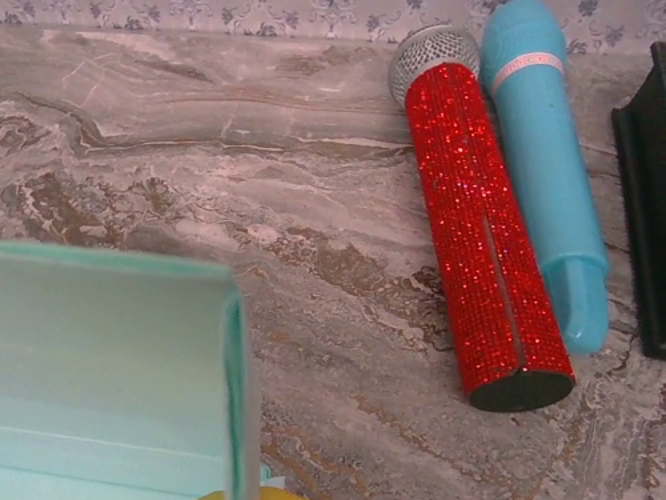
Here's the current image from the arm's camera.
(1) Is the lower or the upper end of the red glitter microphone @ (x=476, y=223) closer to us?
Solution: Lower.
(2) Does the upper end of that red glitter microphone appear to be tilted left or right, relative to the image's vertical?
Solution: Left.
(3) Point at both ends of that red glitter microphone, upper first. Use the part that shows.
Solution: (x=423, y=29) and (x=525, y=410)
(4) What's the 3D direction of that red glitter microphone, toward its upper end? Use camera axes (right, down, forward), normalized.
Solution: x=-0.06, y=-0.77, z=0.64
